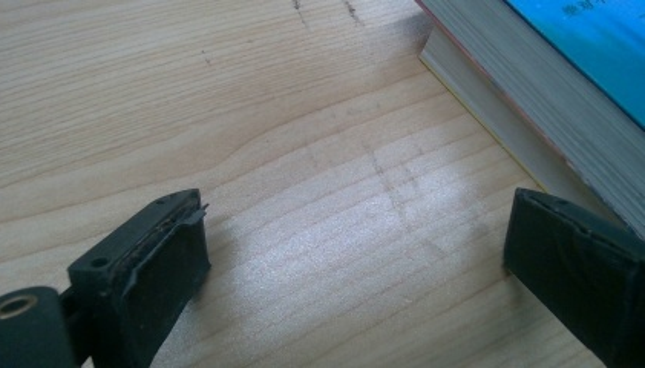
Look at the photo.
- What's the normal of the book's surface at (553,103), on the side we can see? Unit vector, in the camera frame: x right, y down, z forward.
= (-0.87, 0.40, -0.27)
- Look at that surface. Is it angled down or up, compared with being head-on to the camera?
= Down
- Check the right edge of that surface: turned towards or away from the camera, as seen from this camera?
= Towards
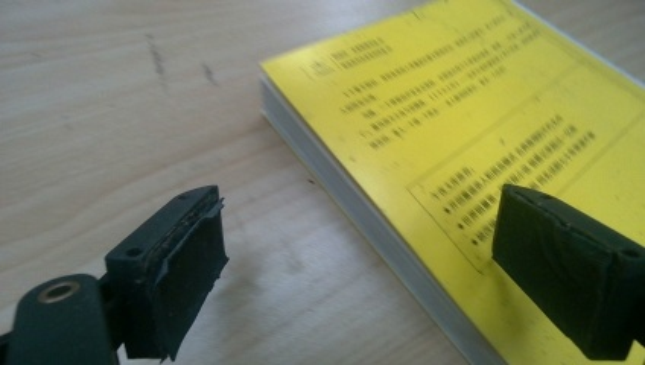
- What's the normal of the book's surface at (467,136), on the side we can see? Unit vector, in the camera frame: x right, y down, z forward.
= (0.14, -0.43, -0.89)
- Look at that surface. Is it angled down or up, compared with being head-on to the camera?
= Up
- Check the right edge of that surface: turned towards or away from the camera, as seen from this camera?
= Away
